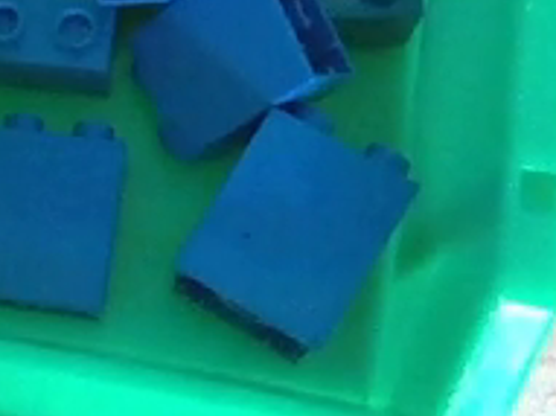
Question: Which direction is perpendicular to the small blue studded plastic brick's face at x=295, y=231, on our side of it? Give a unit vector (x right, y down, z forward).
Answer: x=0.10, y=-0.21, z=-0.97

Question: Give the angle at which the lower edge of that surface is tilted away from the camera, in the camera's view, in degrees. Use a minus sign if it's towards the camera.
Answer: -11

